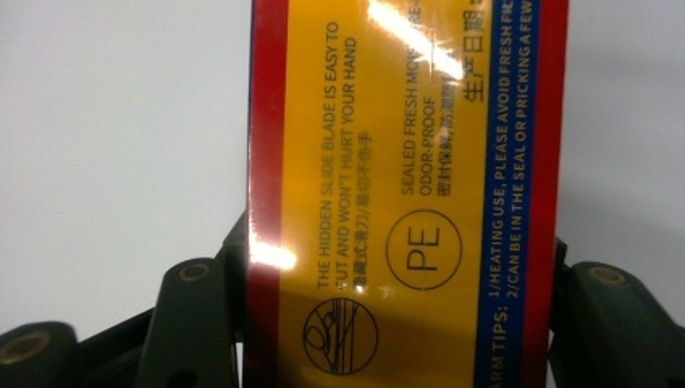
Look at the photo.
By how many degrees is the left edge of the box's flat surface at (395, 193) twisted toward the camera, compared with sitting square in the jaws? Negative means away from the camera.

-3

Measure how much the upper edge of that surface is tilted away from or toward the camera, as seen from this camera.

Toward by 3 degrees

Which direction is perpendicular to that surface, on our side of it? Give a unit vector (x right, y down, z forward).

x=-0.05, y=0.05, z=-1.00

